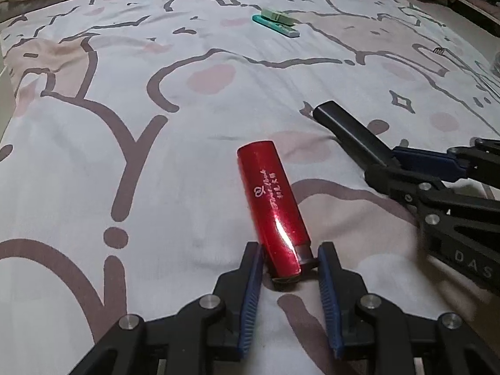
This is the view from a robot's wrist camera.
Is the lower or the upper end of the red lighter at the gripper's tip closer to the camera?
lower

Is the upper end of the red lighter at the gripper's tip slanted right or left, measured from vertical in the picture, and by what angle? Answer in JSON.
{"direction": "left", "degrees": 18}

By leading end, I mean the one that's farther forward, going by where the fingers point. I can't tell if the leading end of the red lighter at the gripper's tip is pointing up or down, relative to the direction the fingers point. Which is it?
up

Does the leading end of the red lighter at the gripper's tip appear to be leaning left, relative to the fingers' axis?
yes

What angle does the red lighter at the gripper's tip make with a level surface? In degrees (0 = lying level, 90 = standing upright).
0°

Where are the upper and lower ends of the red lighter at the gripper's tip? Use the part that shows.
x=253, y=142 and x=298, y=280

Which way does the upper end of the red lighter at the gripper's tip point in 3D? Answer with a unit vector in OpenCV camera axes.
[-0.21, -0.78, 0.59]

